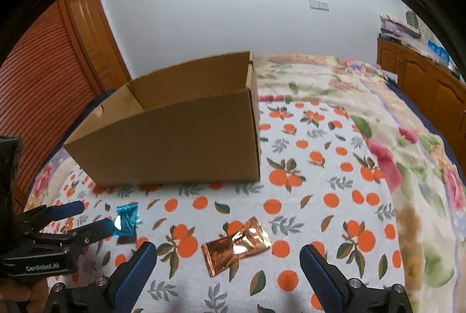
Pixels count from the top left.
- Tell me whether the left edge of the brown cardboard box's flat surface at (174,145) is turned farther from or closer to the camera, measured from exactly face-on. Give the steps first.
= Normal (right, down, forward): x=-0.08, y=0.71, z=-0.70
Result: Farther.
